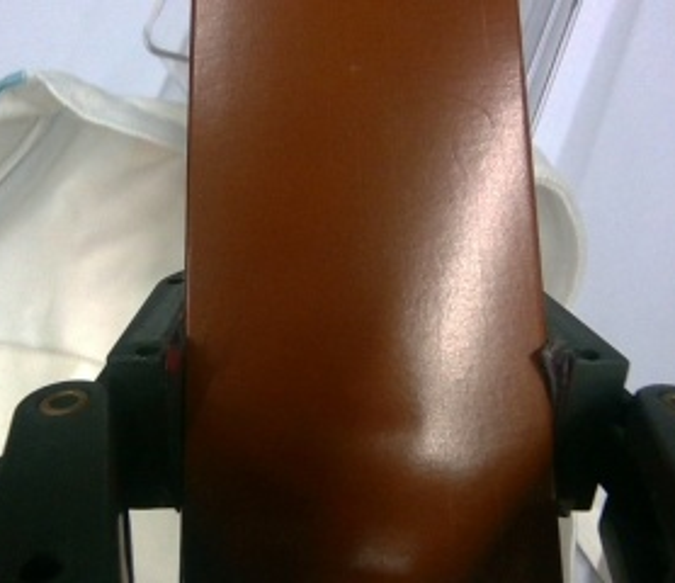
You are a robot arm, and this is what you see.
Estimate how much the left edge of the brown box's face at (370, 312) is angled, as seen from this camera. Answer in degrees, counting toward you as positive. 5
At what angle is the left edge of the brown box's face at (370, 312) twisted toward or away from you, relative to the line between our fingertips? 3° away from me.
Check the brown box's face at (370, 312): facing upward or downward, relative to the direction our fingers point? Upward.
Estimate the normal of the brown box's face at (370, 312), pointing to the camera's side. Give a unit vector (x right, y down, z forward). (0.03, -0.16, -0.99)
